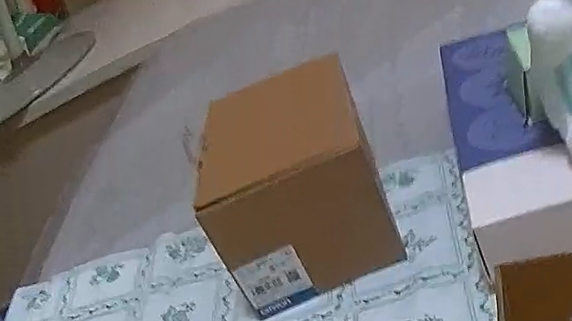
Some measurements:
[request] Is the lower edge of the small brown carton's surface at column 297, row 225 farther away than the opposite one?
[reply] yes
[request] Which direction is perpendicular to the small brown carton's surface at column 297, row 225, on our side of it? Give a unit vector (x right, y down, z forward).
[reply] (0.04, 0.45, -0.89)
